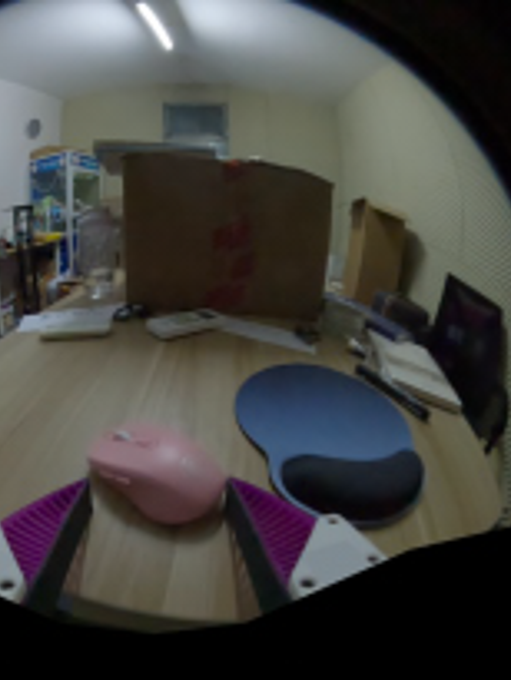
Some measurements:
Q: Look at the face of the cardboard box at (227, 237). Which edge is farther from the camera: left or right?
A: right
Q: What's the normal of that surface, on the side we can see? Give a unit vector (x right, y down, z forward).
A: [0.23, 0.41, -0.88]
